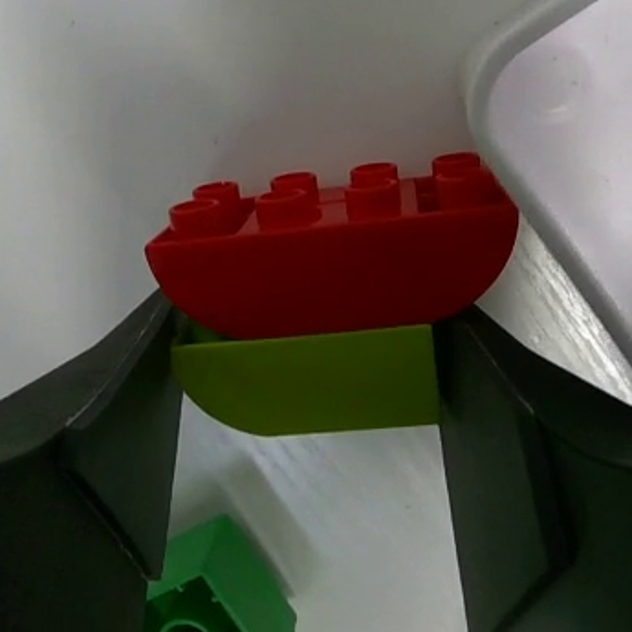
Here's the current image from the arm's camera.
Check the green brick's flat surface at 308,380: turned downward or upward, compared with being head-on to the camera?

Down

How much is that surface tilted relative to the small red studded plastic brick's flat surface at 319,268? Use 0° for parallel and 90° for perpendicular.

1°

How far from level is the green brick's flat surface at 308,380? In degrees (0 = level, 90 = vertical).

9°

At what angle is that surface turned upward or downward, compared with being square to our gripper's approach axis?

Up by 29°

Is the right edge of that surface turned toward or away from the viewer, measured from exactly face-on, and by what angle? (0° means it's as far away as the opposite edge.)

Toward by 7°

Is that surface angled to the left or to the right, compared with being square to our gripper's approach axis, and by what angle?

Left by 6°

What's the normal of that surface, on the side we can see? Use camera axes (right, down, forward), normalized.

[-0.10, 0.49, -0.87]

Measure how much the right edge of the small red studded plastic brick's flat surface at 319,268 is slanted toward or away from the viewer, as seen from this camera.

Toward by 6°

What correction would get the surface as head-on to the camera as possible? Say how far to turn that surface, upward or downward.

Turn it up by 25°

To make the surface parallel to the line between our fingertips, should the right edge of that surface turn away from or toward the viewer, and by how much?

Turn it away from the viewer by 6°

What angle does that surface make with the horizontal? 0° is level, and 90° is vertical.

8°

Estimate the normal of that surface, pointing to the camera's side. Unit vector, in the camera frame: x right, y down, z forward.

[-0.11, 0.48, -0.87]

